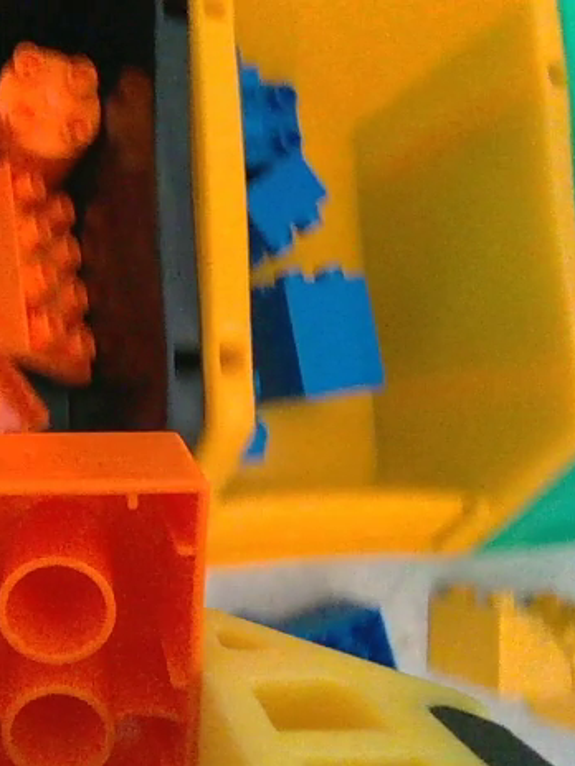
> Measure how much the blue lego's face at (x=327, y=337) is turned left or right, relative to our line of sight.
38° right
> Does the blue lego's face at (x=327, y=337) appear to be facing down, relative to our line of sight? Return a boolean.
false
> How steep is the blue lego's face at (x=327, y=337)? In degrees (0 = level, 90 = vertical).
2°
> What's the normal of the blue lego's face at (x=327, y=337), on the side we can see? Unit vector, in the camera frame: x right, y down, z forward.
[0.56, -0.12, -0.82]
